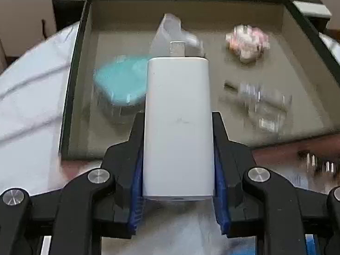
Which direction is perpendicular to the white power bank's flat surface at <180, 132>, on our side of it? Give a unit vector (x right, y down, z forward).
(0.00, -0.25, -0.97)
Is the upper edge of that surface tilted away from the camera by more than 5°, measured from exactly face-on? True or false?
True
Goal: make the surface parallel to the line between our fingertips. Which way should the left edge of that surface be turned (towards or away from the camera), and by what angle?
0°
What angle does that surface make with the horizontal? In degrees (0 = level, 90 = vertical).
19°
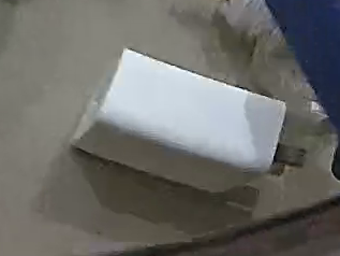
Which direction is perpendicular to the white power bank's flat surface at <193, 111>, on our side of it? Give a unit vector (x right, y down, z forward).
(0.32, -0.23, -0.92)
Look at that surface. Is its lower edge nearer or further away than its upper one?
Nearer
